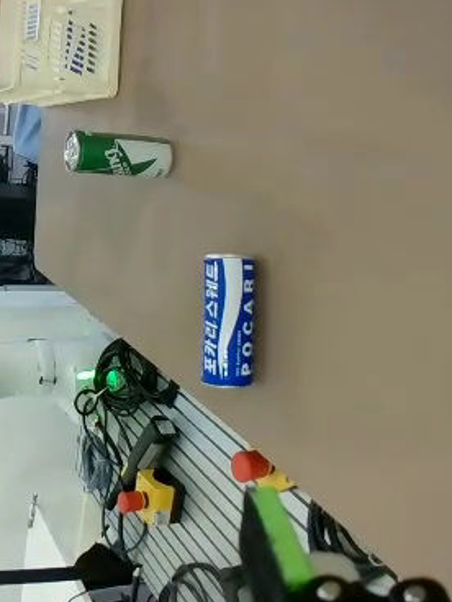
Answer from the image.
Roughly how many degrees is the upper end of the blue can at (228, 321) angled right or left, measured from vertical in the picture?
Right by 3 degrees
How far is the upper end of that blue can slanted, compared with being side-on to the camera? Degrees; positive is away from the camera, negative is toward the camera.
-4
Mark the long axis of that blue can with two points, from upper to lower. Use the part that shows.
(231, 255) and (224, 387)
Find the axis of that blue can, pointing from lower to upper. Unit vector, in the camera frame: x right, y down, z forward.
(0.05, -1.00, -0.03)
